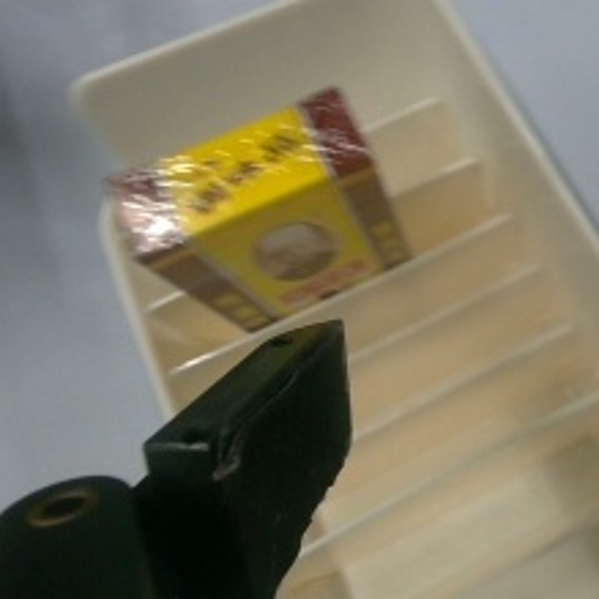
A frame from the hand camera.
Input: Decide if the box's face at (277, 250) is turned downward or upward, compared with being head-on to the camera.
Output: Down
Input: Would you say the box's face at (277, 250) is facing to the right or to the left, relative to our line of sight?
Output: Right
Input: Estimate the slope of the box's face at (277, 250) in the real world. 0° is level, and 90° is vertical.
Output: 88°
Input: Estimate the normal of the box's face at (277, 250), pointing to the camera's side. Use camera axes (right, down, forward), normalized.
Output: x=0.30, y=0.86, z=-0.42
